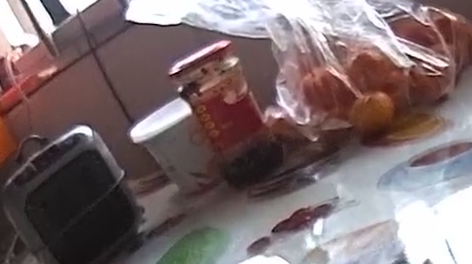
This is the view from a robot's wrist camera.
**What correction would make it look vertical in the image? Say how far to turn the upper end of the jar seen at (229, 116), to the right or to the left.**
turn it 26° right

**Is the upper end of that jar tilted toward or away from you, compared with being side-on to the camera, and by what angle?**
12° toward

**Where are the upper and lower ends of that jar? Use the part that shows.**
(198, 50) and (261, 181)

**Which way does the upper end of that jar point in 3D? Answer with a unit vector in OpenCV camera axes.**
(-0.44, -0.87, -0.22)

